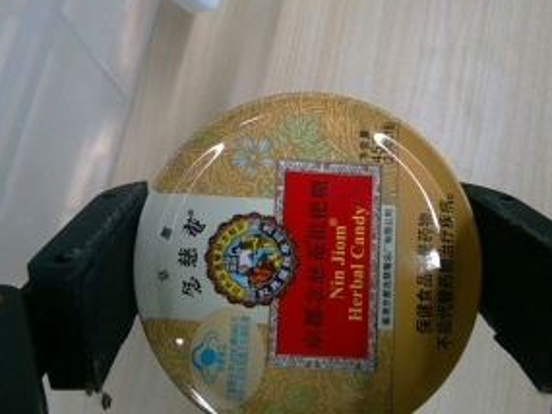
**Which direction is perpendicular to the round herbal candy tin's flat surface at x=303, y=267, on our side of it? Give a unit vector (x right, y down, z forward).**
x=0.01, y=-0.03, z=-1.00

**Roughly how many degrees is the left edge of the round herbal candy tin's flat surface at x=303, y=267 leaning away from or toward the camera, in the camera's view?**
4 deg toward

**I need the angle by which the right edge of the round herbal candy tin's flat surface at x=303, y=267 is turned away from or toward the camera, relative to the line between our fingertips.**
1 deg toward

